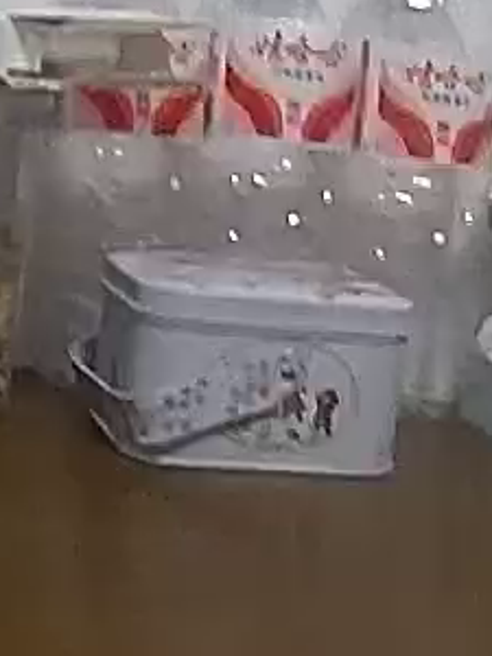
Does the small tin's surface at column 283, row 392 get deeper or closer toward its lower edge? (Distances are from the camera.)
deeper
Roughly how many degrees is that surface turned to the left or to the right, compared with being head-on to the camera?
to the right by 22 degrees
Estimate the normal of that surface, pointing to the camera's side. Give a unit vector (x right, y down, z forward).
(0.34, 0.18, -0.92)
